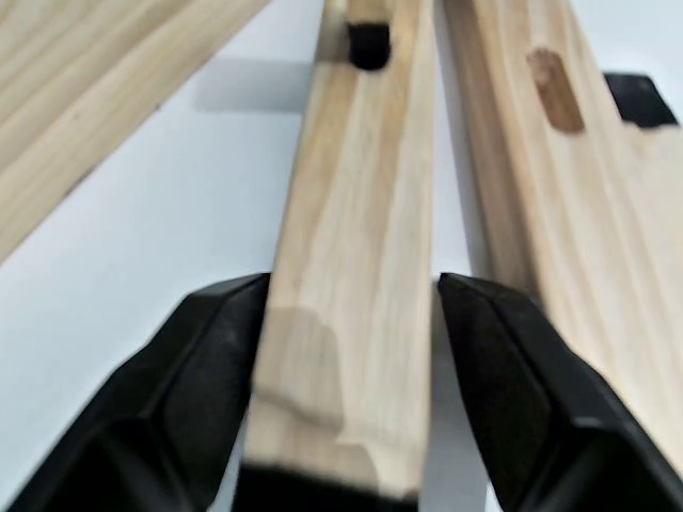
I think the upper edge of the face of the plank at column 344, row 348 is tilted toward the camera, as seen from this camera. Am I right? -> no
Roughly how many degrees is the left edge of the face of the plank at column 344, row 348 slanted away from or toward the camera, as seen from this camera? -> 2 degrees away
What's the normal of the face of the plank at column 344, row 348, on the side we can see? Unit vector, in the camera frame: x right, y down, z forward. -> x=-0.05, y=-0.43, z=-0.90
